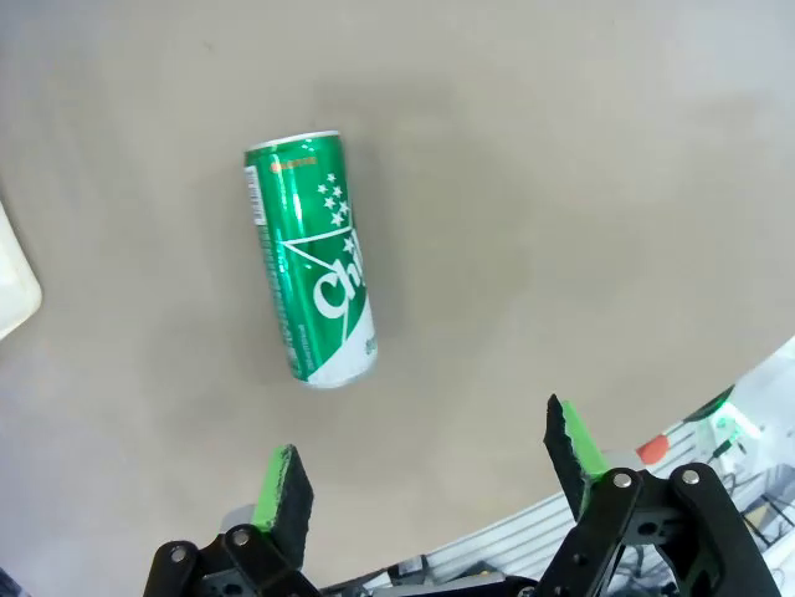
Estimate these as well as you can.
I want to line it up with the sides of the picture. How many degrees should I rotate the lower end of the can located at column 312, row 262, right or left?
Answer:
Turn it left by 12°
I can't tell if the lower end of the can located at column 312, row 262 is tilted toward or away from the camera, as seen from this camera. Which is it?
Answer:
Away
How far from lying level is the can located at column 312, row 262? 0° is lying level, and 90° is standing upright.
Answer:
1°
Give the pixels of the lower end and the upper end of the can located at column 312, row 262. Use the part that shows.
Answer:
column 340, row 385 and column 287, row 137
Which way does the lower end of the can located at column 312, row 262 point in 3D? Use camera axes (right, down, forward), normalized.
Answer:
[0.15, 0.93, 0.33]
